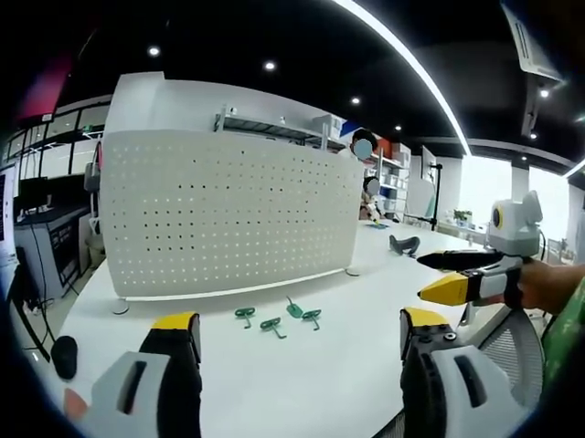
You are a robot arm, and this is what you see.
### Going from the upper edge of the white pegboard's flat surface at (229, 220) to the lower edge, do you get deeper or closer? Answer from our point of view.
Deeper.

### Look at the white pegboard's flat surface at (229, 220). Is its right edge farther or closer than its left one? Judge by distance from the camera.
Farther.

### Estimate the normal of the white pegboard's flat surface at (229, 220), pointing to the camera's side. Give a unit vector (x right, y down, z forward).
[0.51, 0.20, -0.84]

